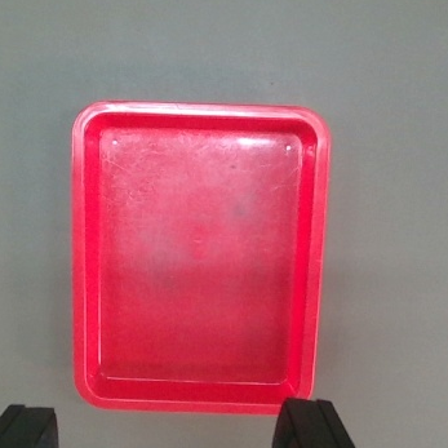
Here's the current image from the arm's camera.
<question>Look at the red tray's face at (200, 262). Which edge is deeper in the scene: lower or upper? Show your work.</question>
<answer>Normal (right, down, forward): x=0.03, y=0.10, z=-0.99
Result: the lower edge</answer>
